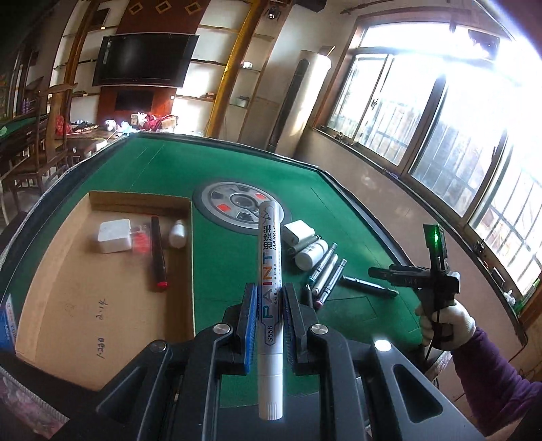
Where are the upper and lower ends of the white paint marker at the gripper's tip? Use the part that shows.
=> <270, 199> and <269, 420>
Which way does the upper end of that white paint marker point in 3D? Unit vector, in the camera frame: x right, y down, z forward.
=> x=0.00, y=-0.88, z=0.48
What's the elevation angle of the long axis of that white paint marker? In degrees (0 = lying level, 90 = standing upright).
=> 28°
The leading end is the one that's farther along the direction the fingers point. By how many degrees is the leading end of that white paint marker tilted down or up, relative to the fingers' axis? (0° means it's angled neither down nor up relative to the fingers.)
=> up by 50°
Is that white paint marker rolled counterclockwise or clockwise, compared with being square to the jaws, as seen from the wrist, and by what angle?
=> 0°
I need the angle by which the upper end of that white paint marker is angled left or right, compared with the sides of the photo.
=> 0°
